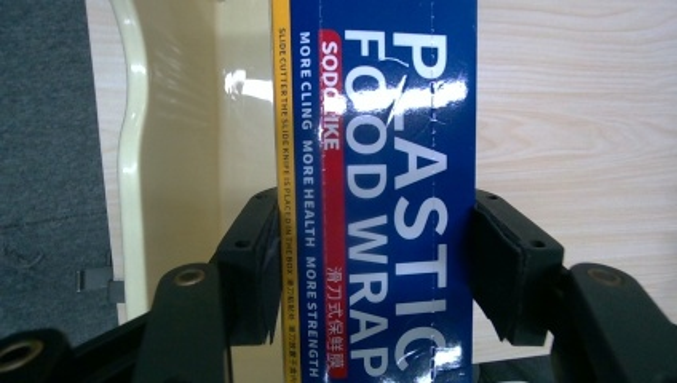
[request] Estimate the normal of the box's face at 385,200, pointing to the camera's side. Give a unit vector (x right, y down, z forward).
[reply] [0.10, 0.06, -0.99]
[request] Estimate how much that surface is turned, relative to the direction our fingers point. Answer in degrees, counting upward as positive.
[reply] 14
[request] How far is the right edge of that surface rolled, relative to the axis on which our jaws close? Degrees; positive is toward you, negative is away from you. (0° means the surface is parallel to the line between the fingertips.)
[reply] -6
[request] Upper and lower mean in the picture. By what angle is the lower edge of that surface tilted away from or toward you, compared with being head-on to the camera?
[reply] 5° away
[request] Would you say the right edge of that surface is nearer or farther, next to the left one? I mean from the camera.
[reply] farther
